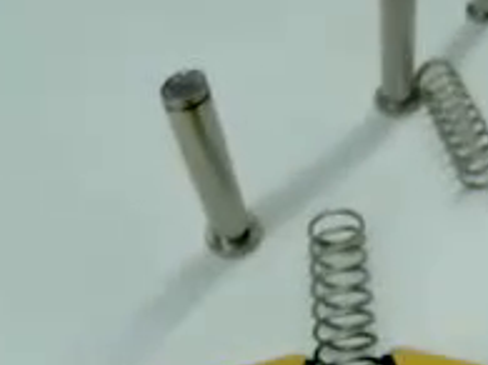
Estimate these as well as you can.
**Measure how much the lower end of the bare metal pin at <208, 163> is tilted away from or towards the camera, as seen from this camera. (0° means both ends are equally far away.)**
46° away.

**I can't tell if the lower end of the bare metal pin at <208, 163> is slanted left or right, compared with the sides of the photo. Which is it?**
Right.

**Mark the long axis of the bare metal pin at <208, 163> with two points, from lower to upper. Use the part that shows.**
<242, 254> and <178, 72>

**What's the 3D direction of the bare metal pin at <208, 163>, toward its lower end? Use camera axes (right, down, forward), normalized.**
(0.19, 0.65, 0.74)

